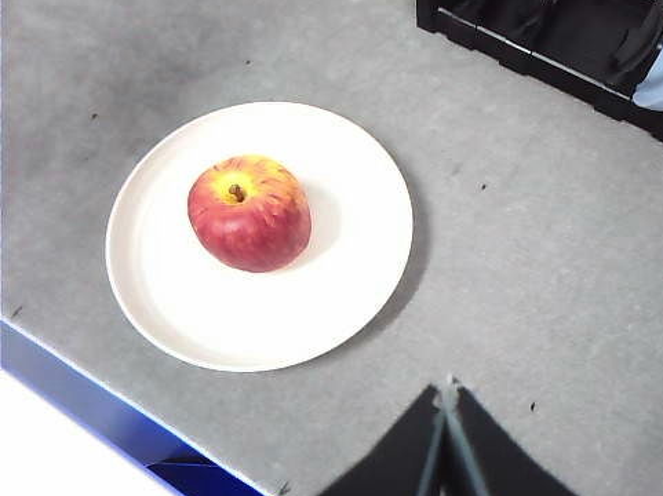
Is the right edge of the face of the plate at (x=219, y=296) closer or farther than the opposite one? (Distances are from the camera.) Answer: closer
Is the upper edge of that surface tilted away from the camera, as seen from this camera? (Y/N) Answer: Y
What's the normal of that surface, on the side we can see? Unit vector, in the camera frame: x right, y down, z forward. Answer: x=-0.15, y=-0.40, z=-0.90
